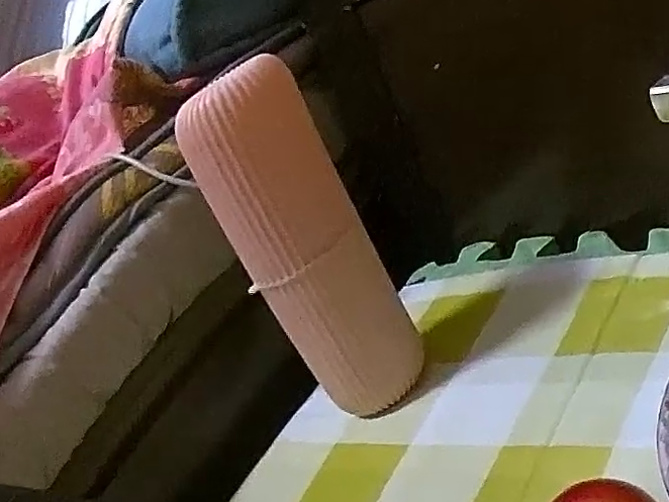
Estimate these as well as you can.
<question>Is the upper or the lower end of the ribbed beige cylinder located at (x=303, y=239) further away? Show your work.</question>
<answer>Ends: upper (x=220, y=76); lower (x=399, y=400)
Axis, lower to upper (right, down, forward): [-0.49, -0.81, -0.33]
Result: The lower end.</answer>
